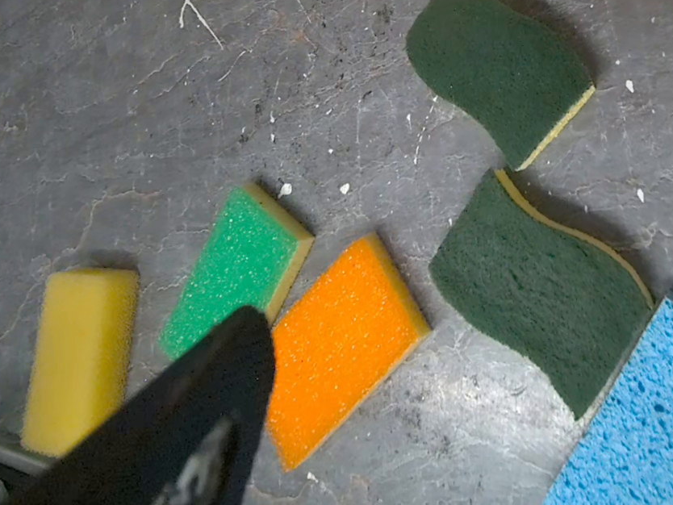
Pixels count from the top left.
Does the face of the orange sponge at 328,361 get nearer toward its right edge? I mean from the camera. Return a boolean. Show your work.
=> Normal (right, down, forward): x=-0.64, y=0.11, z=-0.76
Result: true
